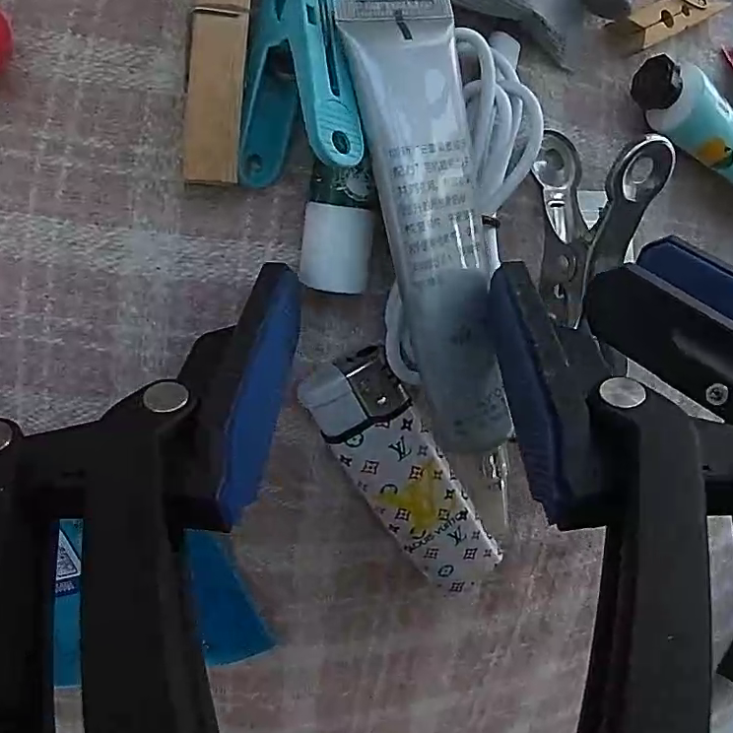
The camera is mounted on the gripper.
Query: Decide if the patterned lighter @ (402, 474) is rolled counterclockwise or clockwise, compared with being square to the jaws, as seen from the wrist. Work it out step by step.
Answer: Ends: upper (331, 361); lower (479, 582)
Axis, lower to upper (right, down, forward): (-0.45, -0.79, -0.41)
Fingers: (0.04, -0.62, 0.78)
Result: Counterclockwise
